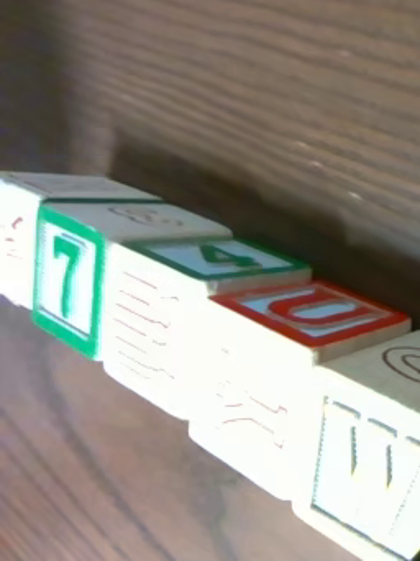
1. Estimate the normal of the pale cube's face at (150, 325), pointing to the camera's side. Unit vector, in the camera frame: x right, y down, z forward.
[-0.81, 0.05, -0.59]
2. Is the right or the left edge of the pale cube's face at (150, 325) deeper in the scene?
Left.
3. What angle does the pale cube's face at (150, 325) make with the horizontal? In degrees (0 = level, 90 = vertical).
4°.
